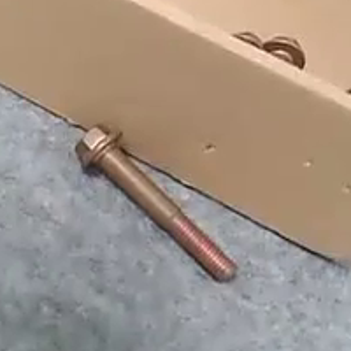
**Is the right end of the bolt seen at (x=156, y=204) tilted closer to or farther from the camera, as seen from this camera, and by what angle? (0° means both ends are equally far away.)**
Closer by 3 degrees.

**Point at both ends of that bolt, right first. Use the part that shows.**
(x=232, y=278) and (x=84, y=134)

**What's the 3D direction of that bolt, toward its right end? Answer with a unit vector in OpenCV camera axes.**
(0.70, 0.71, -0.06)

